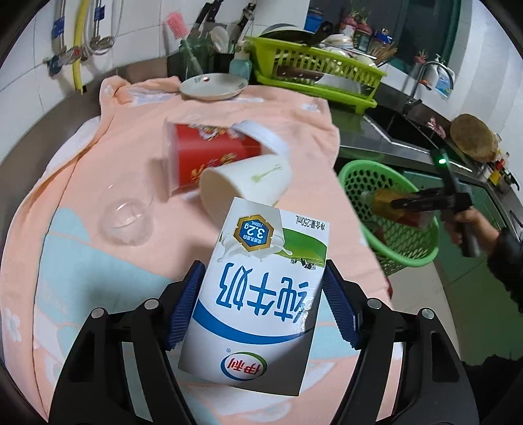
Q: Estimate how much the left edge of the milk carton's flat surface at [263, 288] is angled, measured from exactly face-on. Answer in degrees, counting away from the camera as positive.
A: -6
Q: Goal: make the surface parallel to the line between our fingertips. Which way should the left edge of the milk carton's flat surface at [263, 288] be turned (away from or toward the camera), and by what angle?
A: turn it 5 degrees away from the camera
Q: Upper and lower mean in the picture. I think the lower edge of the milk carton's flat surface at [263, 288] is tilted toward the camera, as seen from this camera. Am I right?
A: yes
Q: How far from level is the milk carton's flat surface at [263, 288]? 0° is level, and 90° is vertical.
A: 5 degrees
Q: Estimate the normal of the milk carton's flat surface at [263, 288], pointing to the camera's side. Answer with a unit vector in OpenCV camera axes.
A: x=0.10, y=-0.55, z=-0.83
